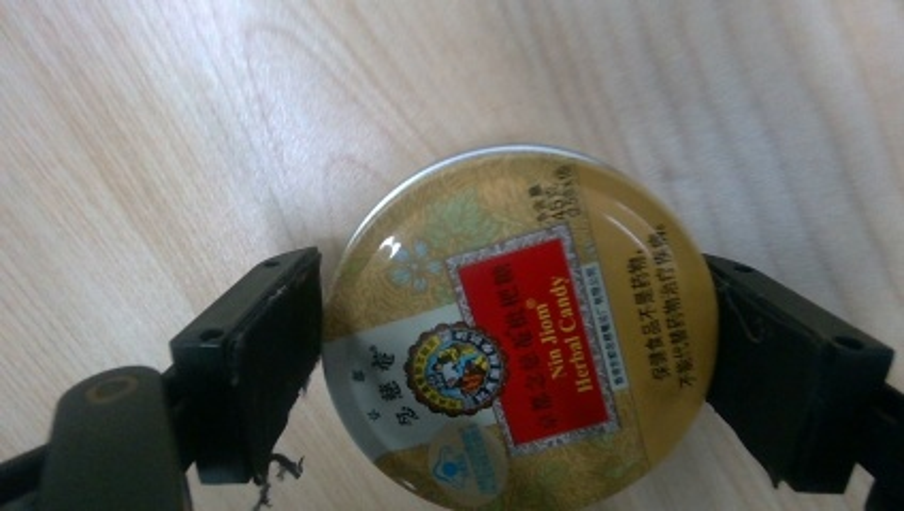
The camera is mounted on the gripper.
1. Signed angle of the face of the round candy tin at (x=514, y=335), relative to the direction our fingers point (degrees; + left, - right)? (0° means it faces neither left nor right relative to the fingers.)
2
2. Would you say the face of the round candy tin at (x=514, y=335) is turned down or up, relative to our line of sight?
Down
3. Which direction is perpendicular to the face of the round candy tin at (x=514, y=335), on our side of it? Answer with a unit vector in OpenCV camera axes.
(-0.02, 0.24, -0.97)
